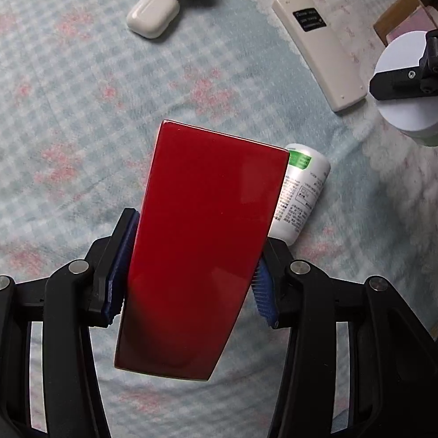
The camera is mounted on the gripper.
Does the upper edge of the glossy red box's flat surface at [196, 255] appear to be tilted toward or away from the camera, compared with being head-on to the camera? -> Toward the camera
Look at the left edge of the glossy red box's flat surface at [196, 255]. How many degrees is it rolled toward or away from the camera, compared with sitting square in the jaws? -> 2° toward the camera
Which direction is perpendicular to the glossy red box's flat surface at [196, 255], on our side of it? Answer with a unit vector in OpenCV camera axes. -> x=0.15, y=0.30, z=-0.94
